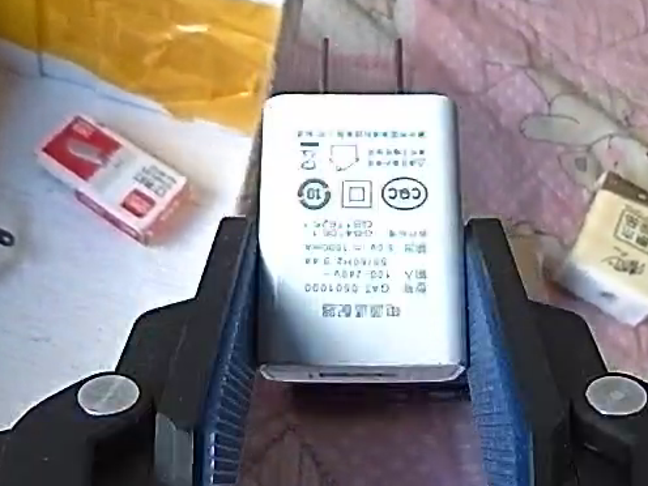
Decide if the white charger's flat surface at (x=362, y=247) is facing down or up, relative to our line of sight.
Up.
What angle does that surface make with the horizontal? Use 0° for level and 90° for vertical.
25 degrees.
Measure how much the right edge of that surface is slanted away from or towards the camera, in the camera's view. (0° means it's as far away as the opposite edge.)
1 degree towards.
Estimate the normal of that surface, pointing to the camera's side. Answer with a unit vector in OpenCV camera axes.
x=-0.06, y=-0.20, z=-0.98
